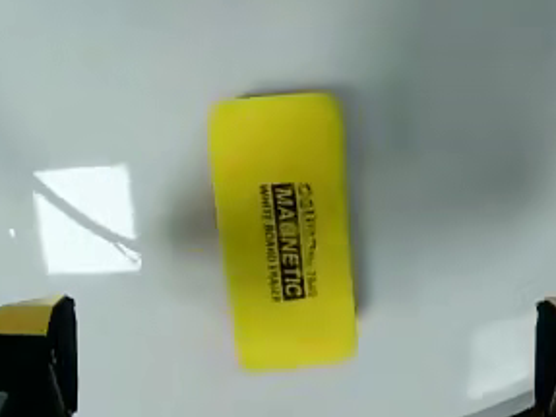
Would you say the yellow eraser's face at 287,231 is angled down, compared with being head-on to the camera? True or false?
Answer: True
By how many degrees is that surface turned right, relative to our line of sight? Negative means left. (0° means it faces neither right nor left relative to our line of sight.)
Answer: 5
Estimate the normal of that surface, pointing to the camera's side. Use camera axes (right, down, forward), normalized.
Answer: [0.06, 0.18, -0.98]
